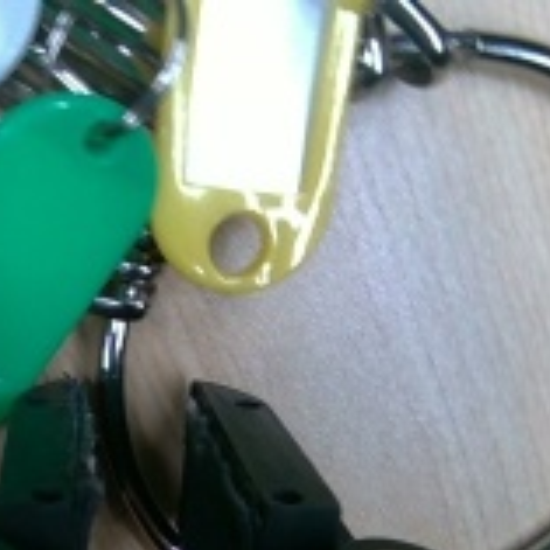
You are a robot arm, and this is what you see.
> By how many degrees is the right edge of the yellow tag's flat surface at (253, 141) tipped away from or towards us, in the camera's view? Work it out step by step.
Normal (right, down, forward): [0.37, 0.14, -0.92]
Result: Away by 20 degrees.
